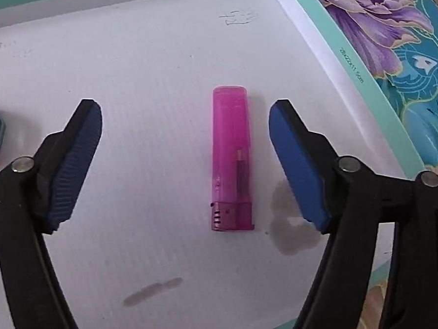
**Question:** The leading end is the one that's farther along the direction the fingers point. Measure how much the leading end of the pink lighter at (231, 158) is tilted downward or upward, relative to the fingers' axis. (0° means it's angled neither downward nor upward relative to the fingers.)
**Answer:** 33 deg up

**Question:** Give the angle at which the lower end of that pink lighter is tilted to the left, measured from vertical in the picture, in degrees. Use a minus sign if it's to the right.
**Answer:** -1

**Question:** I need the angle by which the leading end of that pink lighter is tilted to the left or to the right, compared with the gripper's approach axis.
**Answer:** 3 deg right

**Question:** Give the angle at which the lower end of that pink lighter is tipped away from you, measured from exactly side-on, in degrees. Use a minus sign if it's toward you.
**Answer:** -18

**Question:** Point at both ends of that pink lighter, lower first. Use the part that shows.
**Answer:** (232, 231) and (228, 85)

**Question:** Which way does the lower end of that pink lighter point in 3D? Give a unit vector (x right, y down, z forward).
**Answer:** (0.01, 0.96, -0.28)

